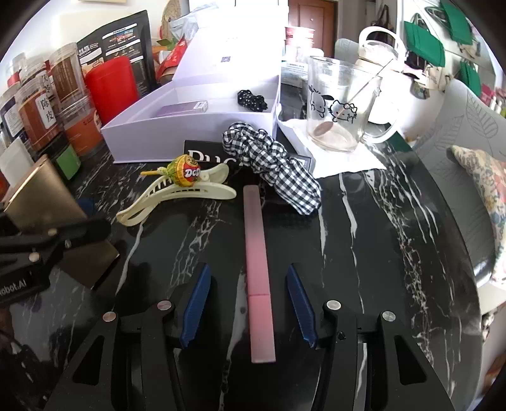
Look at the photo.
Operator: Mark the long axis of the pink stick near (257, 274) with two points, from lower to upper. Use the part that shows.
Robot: (263, 362) and (250, 185)
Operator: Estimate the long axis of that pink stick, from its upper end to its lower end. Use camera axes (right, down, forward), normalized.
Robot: x=0.06, y=0.75, z=-0.66
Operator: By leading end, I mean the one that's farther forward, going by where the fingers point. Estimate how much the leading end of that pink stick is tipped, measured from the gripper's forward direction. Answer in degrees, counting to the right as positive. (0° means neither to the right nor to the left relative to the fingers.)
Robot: -3
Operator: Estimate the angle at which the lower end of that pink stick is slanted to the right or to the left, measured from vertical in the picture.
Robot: 4° right
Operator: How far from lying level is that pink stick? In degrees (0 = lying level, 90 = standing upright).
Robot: 0°
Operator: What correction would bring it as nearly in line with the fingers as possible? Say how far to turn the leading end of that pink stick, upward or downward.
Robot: turn it 37° down
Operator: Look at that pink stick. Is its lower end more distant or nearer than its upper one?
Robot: nearer
